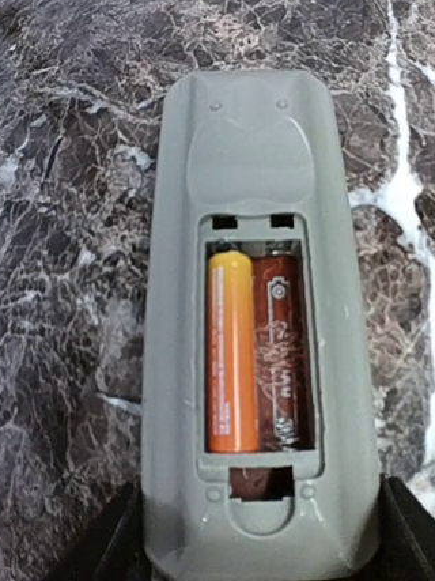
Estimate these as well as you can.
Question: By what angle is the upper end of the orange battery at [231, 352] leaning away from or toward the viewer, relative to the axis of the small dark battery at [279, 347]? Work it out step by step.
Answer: Ends: upper [229, 251]; lower [234, 453]
Axis, lower to upper (right, down, forward): [0.00, -0.92, 0.39]
Other ends: upper [275, 243]; lower [284, 450]
Other axis, lower to upper: [0.02, -0.90, 0.43]
Result: 3 deg toward

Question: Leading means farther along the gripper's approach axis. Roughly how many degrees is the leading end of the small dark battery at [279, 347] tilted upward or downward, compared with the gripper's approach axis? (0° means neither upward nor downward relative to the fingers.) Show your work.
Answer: Ends: upper [275, 243]; lower [284, 450]
Axis, lower to upper (right, down, forward): [0.02, -0.90, 0.43]
Fingers: [0.07, -0.47, 0.88]
Result: 36 deg up

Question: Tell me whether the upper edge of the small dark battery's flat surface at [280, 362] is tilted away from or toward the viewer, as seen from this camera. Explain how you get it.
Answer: Normal (right, down, forward): [-0.08, -0.43, -0.90]
Result: Away

